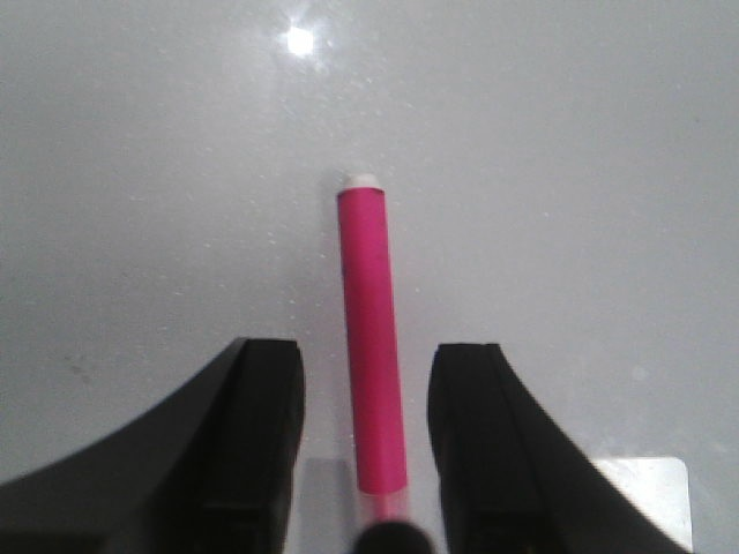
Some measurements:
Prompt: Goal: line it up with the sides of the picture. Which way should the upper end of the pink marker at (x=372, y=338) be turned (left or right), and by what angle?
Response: Turn it 4° right

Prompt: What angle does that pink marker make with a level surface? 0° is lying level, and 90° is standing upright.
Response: 4°

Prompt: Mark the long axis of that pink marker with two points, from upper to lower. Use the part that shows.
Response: (x=362, y=175) and (x=383, y=519)

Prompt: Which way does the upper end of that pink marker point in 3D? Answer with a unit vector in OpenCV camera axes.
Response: (-0.06, -1.00, 0.02)

